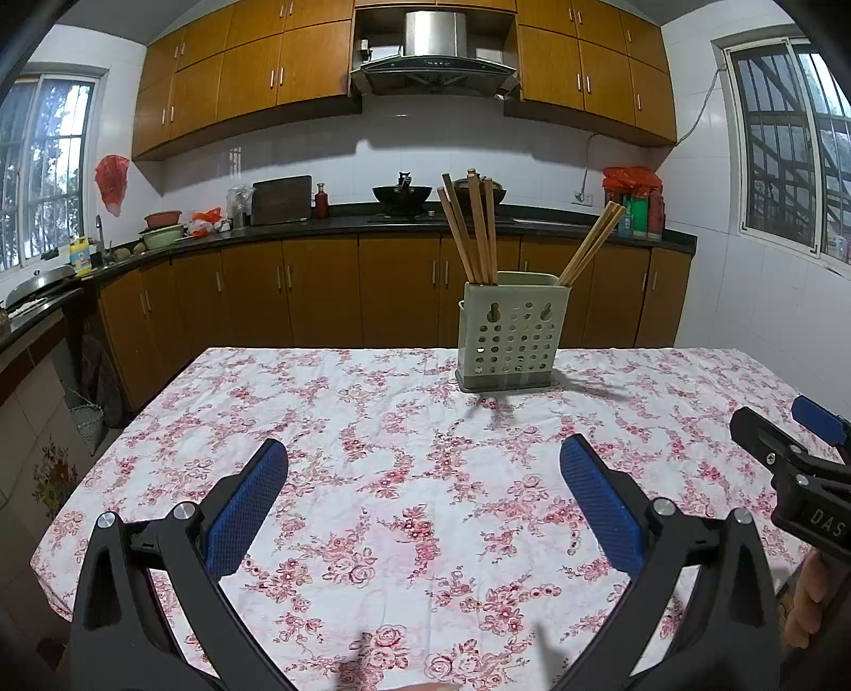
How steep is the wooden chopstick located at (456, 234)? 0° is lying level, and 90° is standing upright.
60°.
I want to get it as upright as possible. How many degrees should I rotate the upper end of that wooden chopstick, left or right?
Turn it 20° right.
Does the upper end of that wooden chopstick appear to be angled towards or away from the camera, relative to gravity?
Towards.
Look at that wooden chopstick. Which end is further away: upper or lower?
Lower.
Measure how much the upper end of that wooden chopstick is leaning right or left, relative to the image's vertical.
19° left.
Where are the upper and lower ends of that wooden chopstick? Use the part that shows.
(440, 187) and (472, 282)
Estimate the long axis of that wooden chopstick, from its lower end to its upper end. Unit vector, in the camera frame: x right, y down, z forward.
[-0.33, -0.64, -0.70]
